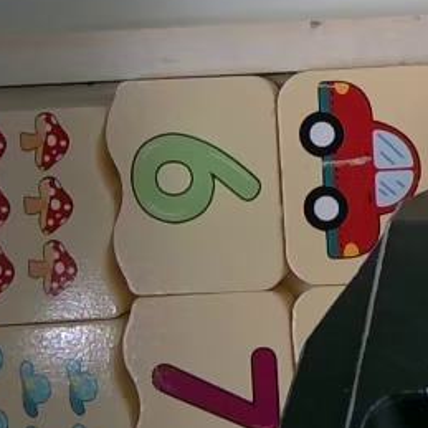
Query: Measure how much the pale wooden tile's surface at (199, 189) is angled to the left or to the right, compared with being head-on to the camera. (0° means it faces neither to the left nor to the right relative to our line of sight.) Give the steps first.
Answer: Normal (right, down, forward): [-0.38, 0.11, -0.92]
Result: 24 degrees to the left
